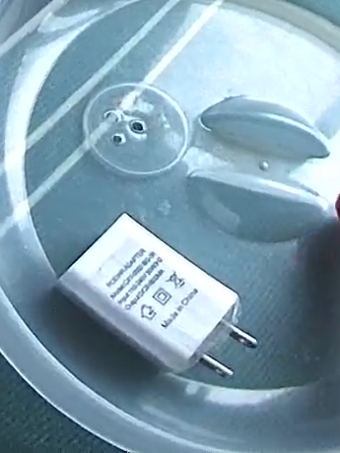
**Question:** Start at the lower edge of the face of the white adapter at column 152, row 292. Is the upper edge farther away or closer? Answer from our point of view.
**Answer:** Farther away

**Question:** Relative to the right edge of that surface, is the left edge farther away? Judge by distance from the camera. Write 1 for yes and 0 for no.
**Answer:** 0

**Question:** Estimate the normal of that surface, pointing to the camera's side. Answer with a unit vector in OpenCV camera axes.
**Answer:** (0.29, -0.30, -0.91)

